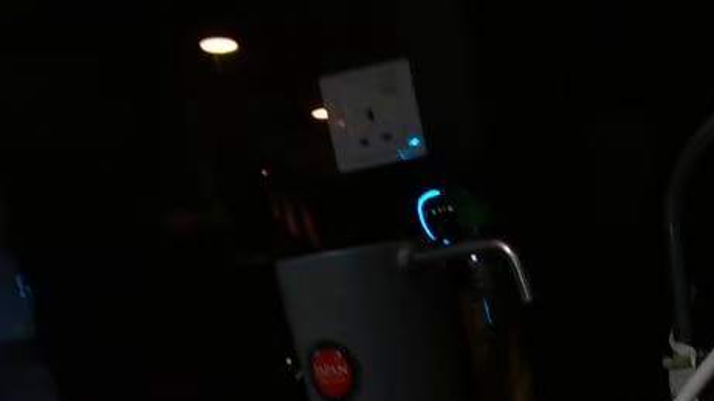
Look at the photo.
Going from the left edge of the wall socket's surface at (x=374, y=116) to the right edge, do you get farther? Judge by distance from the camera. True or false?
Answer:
false
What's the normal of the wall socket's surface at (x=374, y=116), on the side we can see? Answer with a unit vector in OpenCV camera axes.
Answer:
x=-0.28, y=-0.01, z=-0.96
